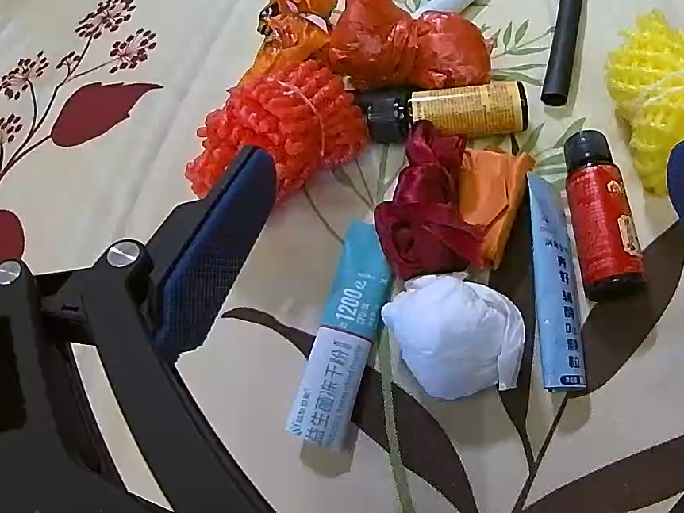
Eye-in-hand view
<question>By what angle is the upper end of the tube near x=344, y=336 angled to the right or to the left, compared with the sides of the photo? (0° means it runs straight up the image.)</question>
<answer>to the right by 17°</answer>
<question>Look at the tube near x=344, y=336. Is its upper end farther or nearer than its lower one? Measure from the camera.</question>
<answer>farther</answer>
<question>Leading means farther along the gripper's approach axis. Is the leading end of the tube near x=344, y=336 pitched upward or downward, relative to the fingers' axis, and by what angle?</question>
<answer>upward by 19°</answer>
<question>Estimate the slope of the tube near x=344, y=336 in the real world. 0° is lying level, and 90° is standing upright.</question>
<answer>5°</answer>
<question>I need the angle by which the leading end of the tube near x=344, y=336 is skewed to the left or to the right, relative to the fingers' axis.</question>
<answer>to the right by 9°</answer>
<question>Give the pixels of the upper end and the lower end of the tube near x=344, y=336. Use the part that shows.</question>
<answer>x=377, y=226 and x=312, y=444</answer>
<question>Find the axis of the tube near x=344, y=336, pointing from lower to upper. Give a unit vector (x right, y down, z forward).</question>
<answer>x=0.30, y=-0.86, z=0.40</answer>
